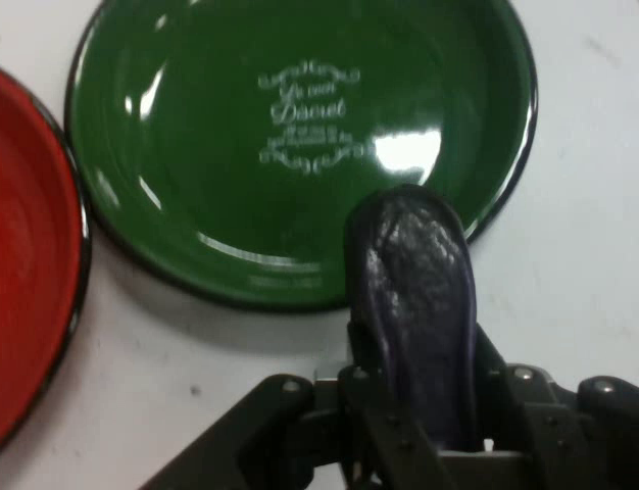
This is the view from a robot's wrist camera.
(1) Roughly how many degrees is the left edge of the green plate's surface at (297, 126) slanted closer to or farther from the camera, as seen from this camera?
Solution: 4 deg farther
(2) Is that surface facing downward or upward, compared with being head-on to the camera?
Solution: up
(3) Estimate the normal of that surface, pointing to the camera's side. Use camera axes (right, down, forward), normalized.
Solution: x=-0.02, y=-0.28, z=-0.96
